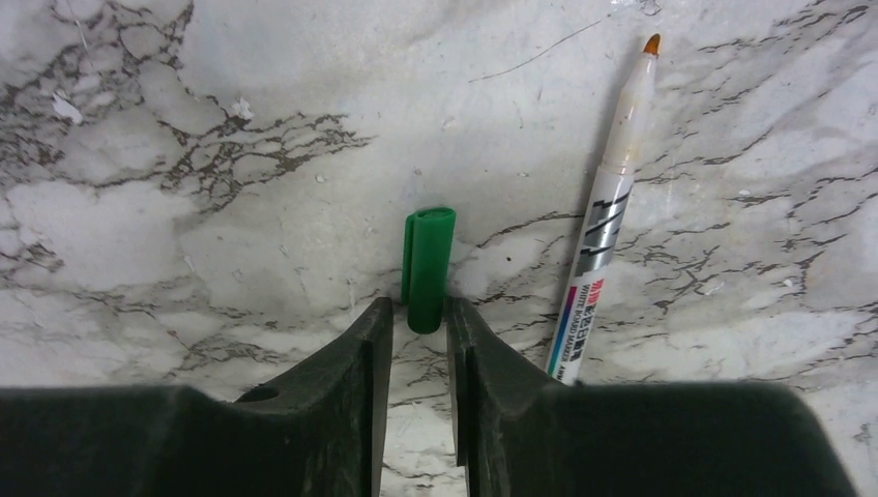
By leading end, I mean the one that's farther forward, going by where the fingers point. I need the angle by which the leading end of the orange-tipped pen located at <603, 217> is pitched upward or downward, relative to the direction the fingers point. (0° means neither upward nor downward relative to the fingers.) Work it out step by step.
Ends: upper <653, 34>; lower <557, 381>
Axis, lower to upper (right, down, forward): [0.12, -0.91, -0.39]
Fingers: [-0.01, -0.76, 0.65]
Result: Up by 63 degrees.
